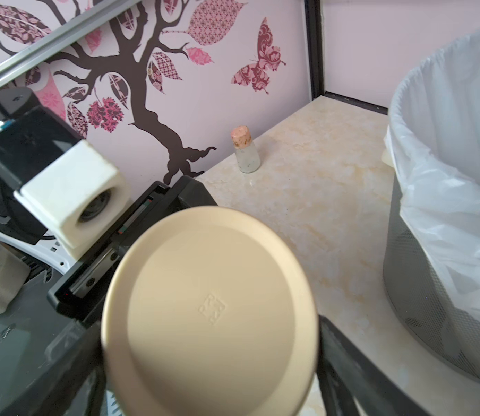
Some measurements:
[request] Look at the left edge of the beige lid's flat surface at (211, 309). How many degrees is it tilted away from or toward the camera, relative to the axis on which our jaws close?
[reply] 2 degrees toward the camera
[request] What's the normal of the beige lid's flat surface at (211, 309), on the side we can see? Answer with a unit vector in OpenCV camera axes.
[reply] x=0.15, y=-0.41, z=-0.90
